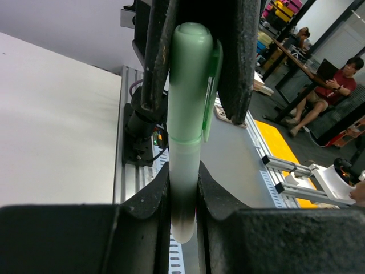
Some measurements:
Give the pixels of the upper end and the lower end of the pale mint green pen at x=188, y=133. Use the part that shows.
x=198, y=23 and x=179, y=242

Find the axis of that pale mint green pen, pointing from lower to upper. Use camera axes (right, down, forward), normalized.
[0.06, -0.83, -0.55]

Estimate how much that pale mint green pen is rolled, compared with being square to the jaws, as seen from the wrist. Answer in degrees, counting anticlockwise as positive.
-4

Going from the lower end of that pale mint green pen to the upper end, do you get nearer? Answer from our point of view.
Yes.

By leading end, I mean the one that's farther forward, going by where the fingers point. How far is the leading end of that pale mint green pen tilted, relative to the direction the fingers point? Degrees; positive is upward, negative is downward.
73

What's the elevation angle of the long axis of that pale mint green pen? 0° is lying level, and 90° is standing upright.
64°.

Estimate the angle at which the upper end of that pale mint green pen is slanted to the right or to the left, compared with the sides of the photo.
To the right by 5°.

